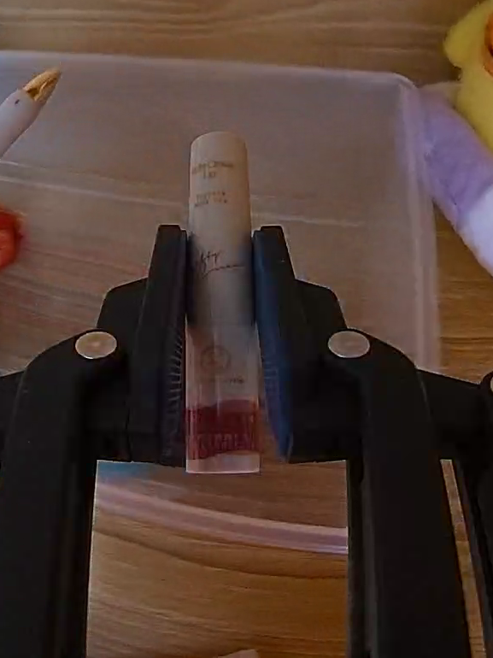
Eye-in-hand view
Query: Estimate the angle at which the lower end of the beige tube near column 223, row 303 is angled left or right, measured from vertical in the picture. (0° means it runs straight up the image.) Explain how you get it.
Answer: Ends: lower column 223, row 473; upper column 222, row 131
Result: 0°
